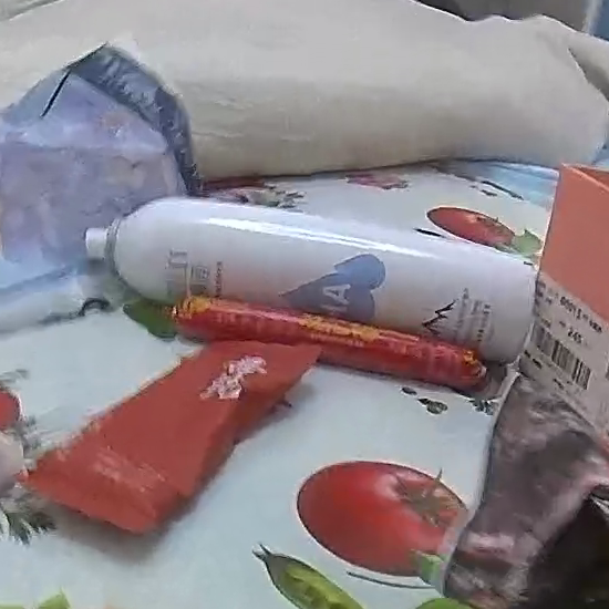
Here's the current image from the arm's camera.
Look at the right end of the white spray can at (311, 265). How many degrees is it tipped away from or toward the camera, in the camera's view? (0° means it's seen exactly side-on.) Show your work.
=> Ends: right (533, 311); left (85, 239)
Axis, left to right (right, down, forward): (0.99, 0.16, -0.06)
Result: toward the camera by 4 deg
